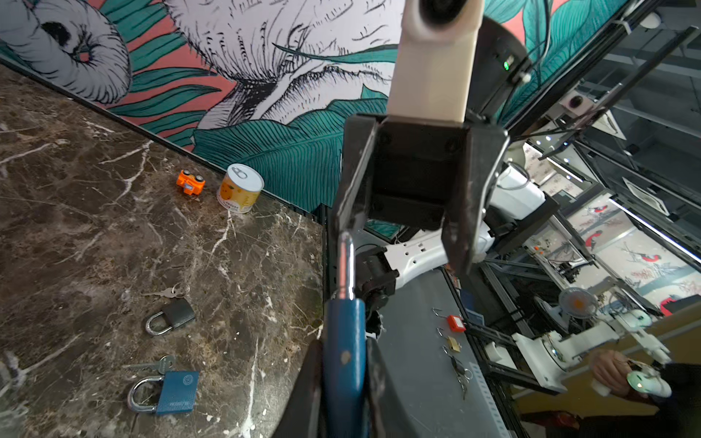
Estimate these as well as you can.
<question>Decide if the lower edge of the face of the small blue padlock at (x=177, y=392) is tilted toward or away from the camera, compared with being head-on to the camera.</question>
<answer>toward</answer>
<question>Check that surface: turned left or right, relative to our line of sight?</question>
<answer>right</answer>
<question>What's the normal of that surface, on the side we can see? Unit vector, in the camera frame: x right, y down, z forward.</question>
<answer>(0.57, -0.65, -0.50)</answer>
